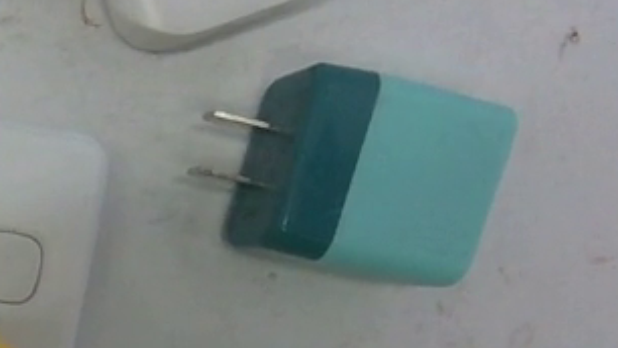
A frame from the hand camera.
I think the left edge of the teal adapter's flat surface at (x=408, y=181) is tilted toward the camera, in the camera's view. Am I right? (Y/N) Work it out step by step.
Normal (right, down, forward): [0.50, -0.05, -0.86]
Result: Y
